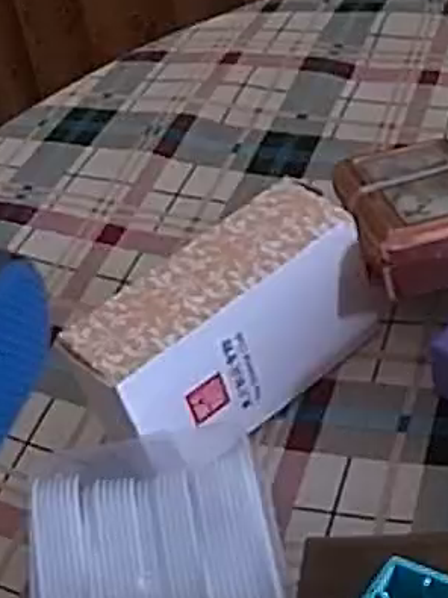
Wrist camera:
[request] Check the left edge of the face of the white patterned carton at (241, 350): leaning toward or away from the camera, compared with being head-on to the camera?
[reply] Toward
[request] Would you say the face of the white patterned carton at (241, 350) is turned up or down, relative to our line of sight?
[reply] Down
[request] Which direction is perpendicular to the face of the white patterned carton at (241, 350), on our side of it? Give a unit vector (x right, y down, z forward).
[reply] x=0.60, y=0.36, z=-0.72
